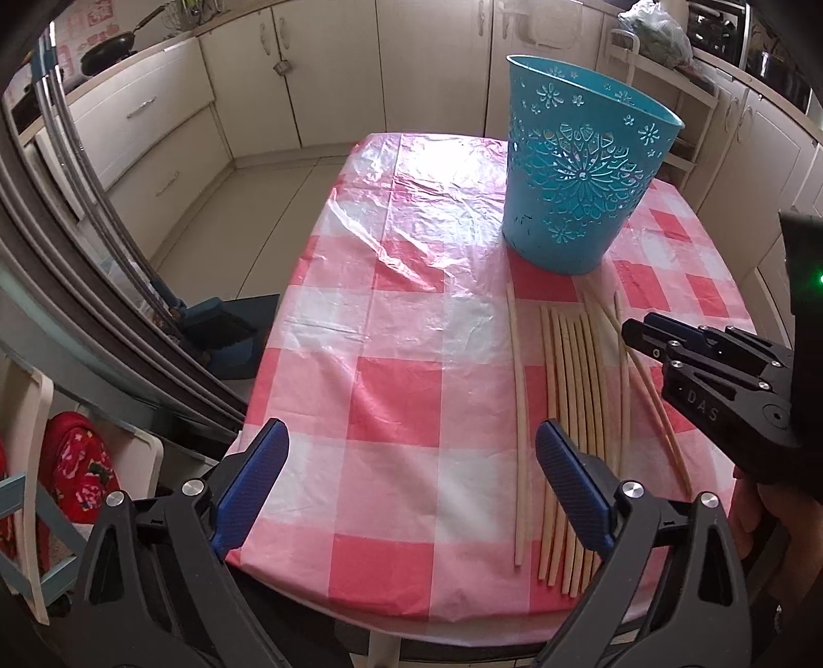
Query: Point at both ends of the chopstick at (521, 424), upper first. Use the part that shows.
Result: (509, 282) and (518, 566)
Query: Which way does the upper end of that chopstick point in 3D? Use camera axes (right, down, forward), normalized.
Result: (0.09, -0.84, 0.54)
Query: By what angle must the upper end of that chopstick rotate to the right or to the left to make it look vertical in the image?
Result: turn it 2° right
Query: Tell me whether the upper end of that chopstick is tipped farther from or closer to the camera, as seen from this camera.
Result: farther
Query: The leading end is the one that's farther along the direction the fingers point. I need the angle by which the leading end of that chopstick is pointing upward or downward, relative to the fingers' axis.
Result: 42° up
